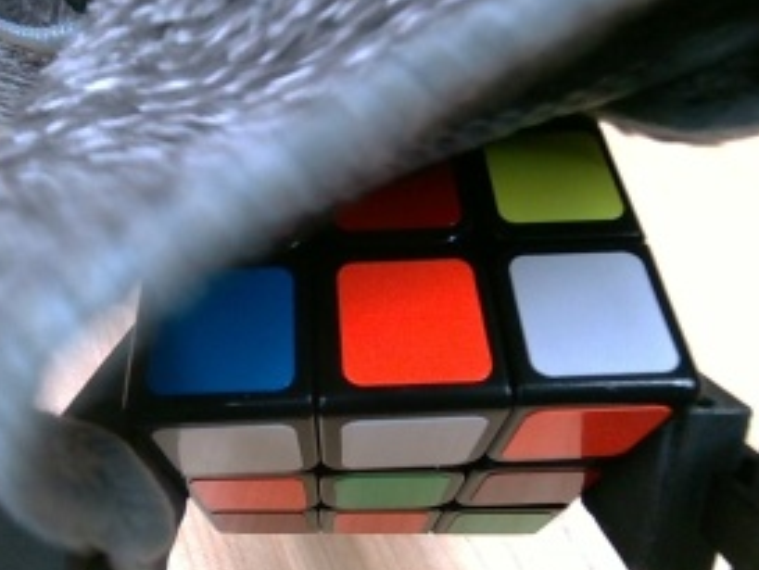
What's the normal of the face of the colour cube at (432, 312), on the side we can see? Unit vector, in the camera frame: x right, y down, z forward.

x=0.06, y=-0.49, z=-0.87

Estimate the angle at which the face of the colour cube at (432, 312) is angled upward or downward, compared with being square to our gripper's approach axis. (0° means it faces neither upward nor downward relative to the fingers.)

Upward by 45°

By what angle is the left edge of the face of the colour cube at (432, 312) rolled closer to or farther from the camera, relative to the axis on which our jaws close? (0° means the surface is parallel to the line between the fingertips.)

Farther from the camera by 2°

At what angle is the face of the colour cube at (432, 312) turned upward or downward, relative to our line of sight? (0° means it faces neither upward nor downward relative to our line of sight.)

Upward by 27°

